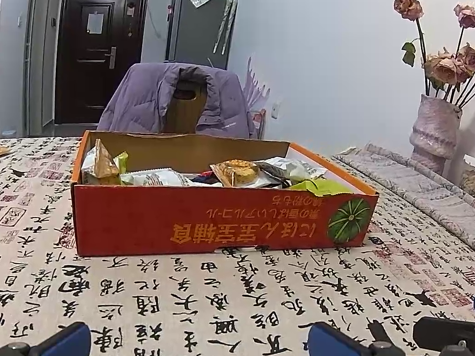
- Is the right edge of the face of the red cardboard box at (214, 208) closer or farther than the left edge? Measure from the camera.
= farther
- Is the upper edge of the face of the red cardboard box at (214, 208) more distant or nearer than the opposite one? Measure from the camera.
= nearer
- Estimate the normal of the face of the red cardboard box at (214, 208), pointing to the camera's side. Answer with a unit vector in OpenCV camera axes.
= x=0.33, y=0.40, z=-0.85
